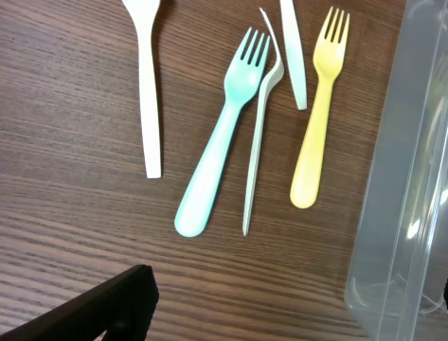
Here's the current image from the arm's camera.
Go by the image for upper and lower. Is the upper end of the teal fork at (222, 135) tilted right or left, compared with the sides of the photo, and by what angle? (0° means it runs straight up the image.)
20 degrees right

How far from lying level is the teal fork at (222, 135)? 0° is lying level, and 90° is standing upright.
1 degree

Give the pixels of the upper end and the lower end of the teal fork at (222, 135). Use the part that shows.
(259, 32) and (186, 236)

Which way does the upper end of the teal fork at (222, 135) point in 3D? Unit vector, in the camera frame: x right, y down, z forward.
(0.32, -0.95, 0.00)

